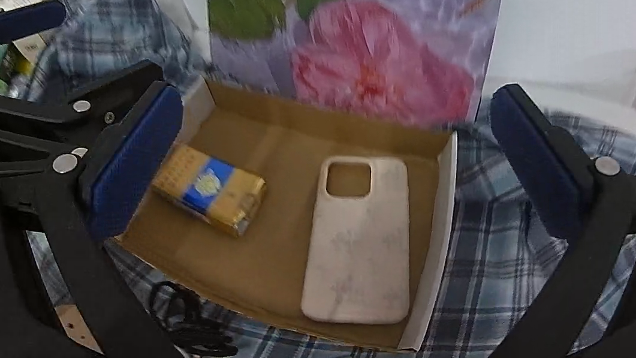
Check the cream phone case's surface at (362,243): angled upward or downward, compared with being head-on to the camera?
up
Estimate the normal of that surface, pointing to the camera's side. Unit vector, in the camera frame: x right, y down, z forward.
[-0.06, -0.49, -0.87]
